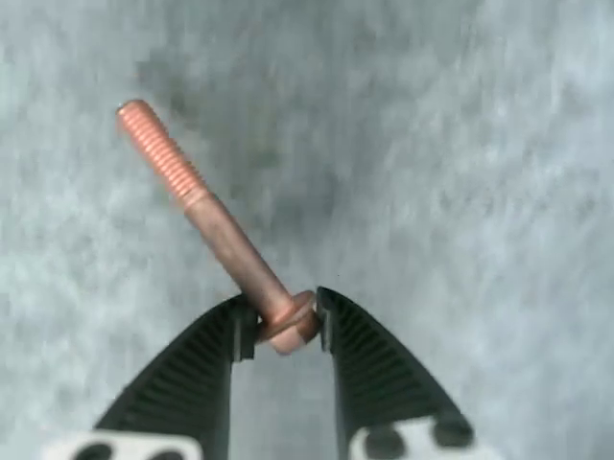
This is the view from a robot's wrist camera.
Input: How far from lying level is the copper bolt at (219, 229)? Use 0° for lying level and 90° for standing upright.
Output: 11 degrees.
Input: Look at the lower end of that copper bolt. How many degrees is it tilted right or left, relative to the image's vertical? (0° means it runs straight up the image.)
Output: 37 degrees right.
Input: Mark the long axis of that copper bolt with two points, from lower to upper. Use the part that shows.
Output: (305, 344) and (125, 104)
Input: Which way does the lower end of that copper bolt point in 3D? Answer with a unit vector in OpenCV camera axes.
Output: x=0.57, y=0.80, z=0.17
